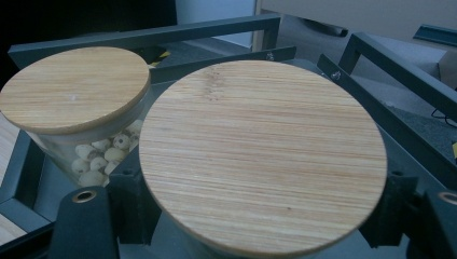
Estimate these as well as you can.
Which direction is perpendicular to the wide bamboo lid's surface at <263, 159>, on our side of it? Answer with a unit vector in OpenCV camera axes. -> [0.01, -0.64, -0.77]
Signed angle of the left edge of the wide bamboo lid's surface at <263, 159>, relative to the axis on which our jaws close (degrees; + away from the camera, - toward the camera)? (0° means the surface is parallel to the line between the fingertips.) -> 0
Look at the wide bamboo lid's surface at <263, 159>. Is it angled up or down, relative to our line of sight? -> Up.
